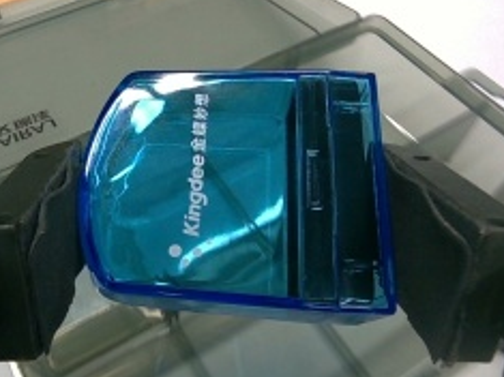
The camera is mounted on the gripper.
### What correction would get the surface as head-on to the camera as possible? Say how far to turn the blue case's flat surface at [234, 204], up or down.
Turn it down by 19 degrees.

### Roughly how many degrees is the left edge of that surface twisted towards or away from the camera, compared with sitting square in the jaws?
Away from the camera by 5 degrees.

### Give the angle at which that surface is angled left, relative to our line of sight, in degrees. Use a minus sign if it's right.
0

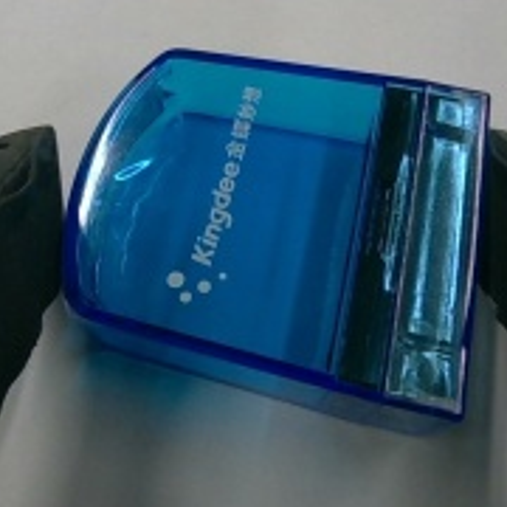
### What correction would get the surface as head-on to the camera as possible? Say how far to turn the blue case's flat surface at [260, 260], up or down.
Turn it down by 23 degrees.

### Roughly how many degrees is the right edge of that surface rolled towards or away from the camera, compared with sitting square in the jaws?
Towards the camera by 6 degrees.

